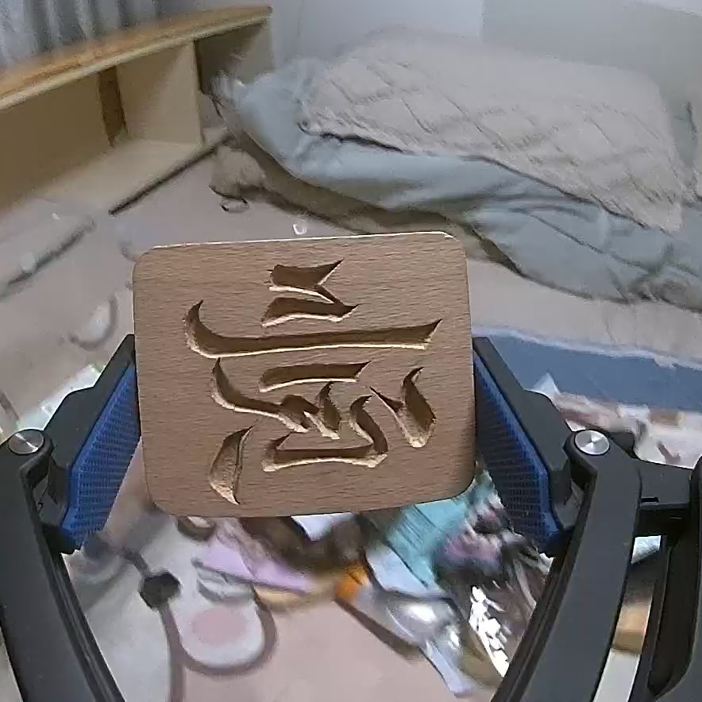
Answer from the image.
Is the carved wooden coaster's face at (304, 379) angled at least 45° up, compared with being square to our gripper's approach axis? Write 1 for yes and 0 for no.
0
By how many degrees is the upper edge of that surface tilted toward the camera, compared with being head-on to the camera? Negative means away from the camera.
7
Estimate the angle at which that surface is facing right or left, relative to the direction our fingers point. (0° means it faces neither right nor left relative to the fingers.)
2° right
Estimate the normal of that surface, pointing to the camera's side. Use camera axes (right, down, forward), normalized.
(0.12, 0.07, -0.99)
